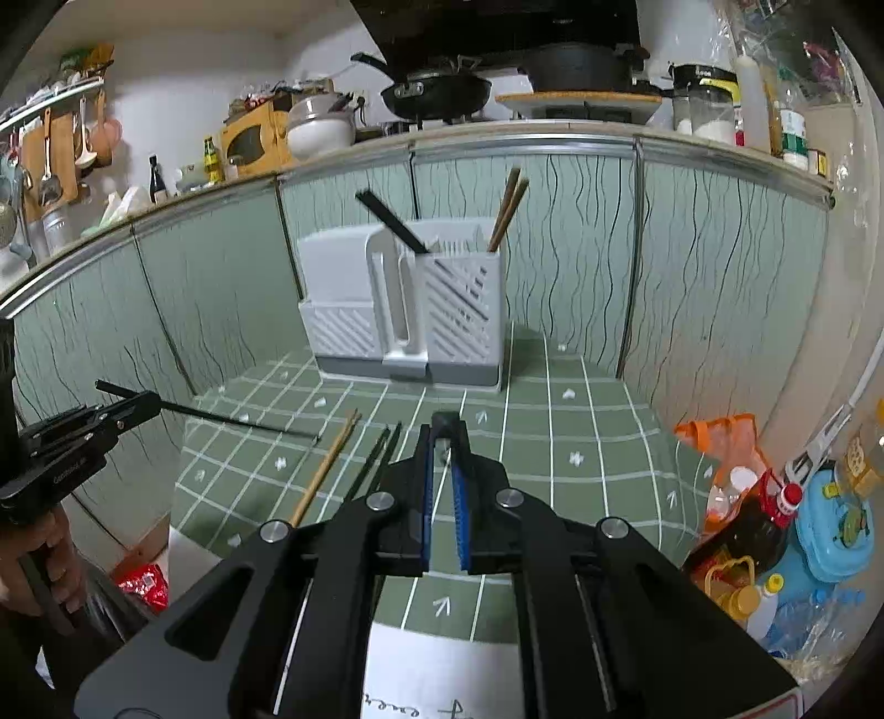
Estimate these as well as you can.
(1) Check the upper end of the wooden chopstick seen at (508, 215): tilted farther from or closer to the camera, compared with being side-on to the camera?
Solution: Closer to the camera
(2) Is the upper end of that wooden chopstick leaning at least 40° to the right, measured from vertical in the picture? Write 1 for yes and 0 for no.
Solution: 0
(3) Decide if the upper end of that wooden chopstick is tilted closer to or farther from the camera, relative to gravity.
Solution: Closer to the camera
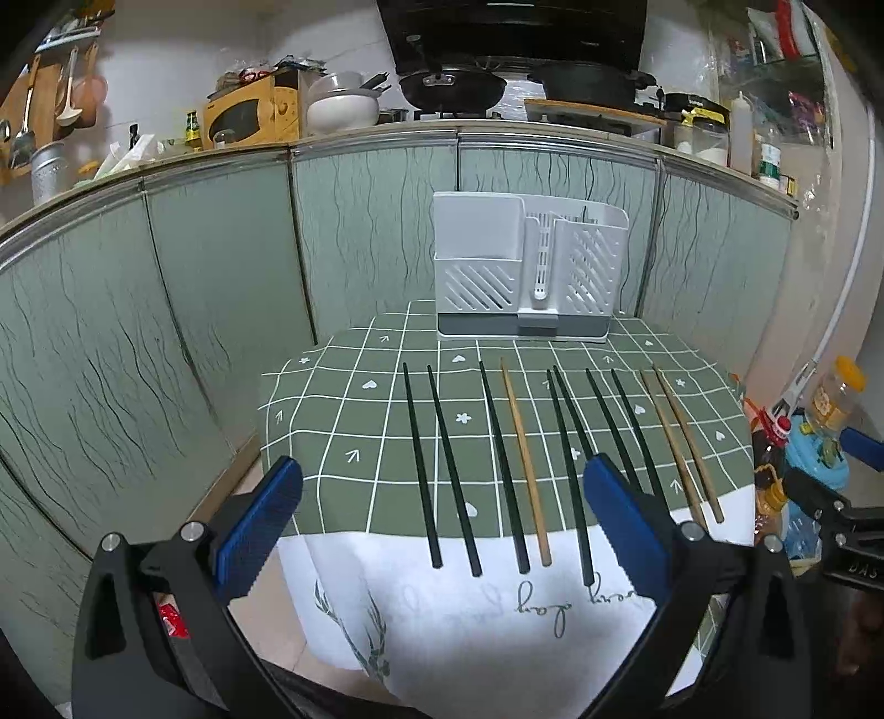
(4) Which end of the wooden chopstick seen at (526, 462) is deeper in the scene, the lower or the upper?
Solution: The upper end
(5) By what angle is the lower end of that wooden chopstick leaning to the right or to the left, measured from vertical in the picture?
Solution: To the right by 12°
